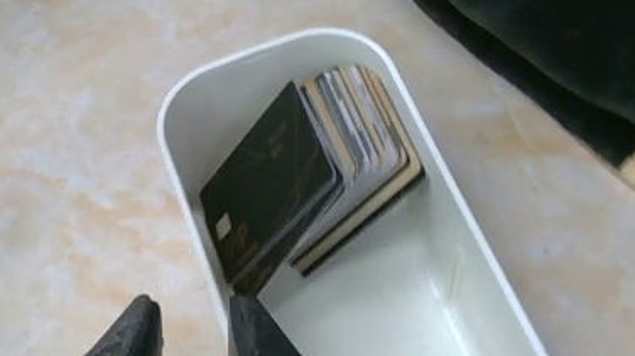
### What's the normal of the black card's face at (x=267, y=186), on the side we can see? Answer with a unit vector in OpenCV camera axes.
x=-0.69, y=-0.17, z=-0.70

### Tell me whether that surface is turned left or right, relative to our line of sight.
Left.

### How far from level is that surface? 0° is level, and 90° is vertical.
43 degrees.

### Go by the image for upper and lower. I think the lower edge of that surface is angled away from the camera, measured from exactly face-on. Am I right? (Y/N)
N

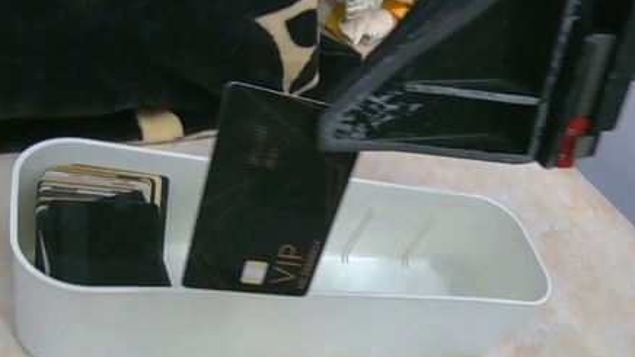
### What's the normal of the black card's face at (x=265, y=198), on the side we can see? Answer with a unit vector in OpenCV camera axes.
x=0.19, y=0.46, z=-0.87

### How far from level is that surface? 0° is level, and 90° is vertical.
75 degrees.

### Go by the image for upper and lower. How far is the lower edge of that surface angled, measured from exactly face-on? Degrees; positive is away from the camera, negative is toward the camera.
29

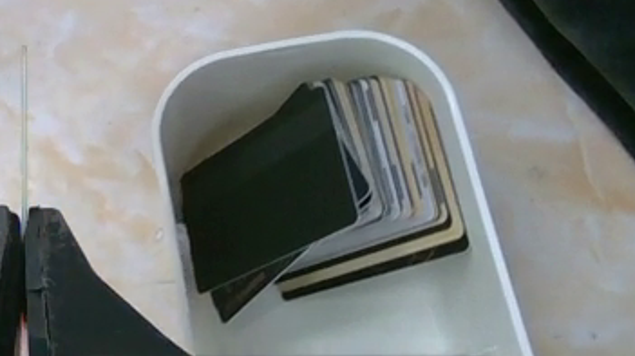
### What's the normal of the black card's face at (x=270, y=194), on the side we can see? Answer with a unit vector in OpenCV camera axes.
x=-0.64, y=-0.17, z=-0.75

